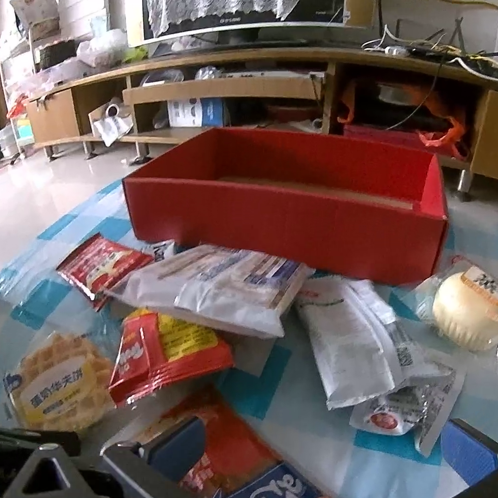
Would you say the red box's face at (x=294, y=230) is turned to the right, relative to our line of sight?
No
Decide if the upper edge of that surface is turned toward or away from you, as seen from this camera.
Toward me
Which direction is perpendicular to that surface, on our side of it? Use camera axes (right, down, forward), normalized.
[-0.38, 0.53, -0.76]
